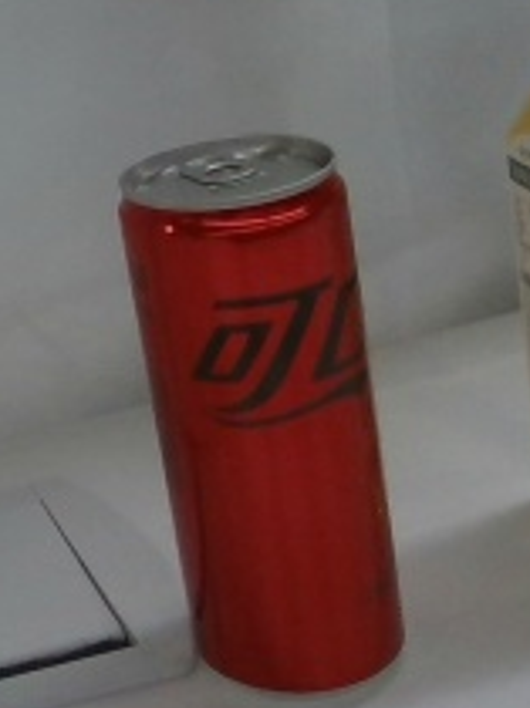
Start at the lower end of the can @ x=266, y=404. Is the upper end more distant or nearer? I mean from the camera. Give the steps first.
Ends: upper x=224, y=139; lower x=311, y=689
Axis, lower to upper (right, down, forward): x=-0.10, y=-0.85, z=-0.52
Result: nearer
